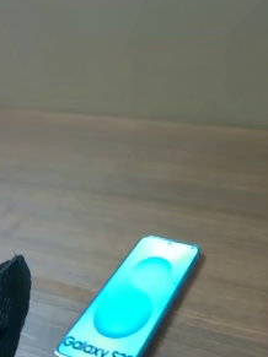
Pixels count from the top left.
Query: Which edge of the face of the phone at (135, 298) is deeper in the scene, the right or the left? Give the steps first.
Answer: Normal (right, down, forward): [-0.18, -0.85, -0.50]
Result: Left
